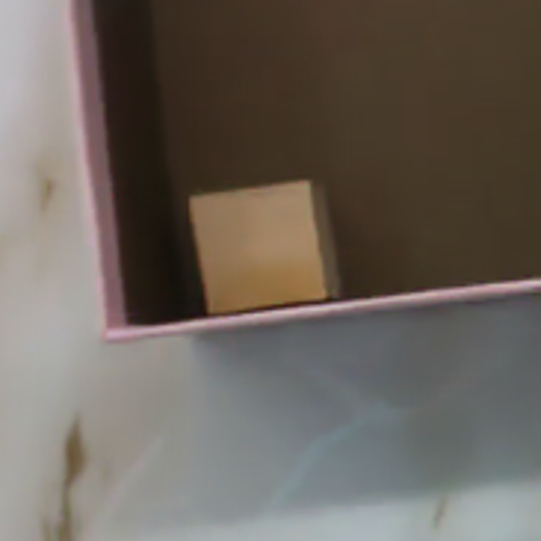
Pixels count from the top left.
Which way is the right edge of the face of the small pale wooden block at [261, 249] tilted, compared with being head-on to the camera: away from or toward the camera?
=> Toward.
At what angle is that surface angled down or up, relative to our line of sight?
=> 0 degrees.
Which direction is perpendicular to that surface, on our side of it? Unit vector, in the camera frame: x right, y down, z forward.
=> [-0.20, 0.02, -0.98]
